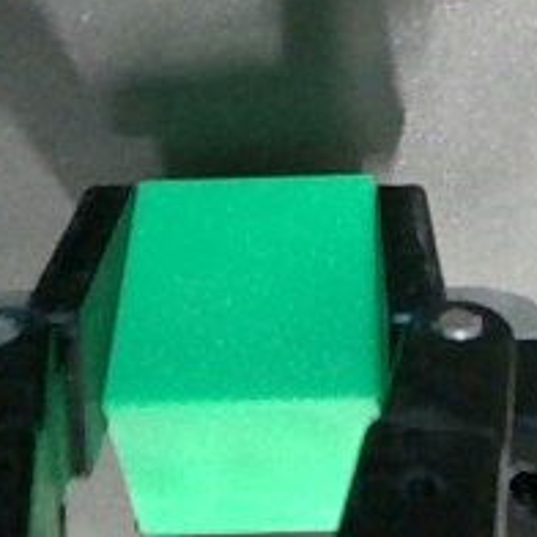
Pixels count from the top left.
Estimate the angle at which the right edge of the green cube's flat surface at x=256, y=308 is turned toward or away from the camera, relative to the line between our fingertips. away by 1 degree
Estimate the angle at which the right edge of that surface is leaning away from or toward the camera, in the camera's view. toward by 3 degrees
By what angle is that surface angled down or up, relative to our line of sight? up by 34 degrees
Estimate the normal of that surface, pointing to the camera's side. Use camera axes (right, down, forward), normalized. x=-0.03, y=-0.58, z=-0.81
